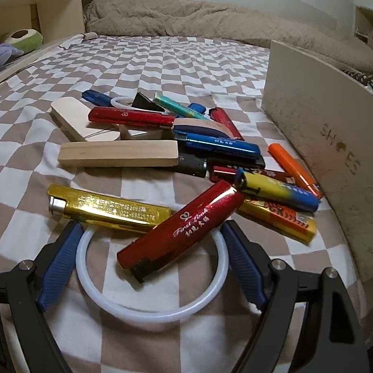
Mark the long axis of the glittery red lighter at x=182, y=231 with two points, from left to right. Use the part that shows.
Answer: x=123, y=270 and x=238, y=186
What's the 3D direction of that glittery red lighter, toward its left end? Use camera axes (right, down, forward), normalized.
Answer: [-0.78, 0.55, -0.30]
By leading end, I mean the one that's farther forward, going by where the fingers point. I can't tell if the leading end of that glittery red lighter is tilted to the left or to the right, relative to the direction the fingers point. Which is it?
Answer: right
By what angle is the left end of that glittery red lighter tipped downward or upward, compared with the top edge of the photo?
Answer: down by 36 deg
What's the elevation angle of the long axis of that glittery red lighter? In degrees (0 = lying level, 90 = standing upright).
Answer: 16 deg
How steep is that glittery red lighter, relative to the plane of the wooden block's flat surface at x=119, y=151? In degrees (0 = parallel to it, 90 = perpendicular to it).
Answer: 5 deg
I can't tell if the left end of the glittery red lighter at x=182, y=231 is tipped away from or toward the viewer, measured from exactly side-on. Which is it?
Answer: toward
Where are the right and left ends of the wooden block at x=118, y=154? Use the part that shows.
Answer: x=178, y=154 and x=58, y=155
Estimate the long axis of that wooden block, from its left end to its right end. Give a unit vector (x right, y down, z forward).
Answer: [0.99, -0.01, 0.16]
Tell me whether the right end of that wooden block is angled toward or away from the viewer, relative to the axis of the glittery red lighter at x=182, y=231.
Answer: toward
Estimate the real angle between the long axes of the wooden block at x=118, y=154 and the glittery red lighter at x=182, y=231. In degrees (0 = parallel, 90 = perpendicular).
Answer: 35 deg
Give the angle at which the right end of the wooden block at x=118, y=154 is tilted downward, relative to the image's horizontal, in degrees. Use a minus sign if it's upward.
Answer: -1
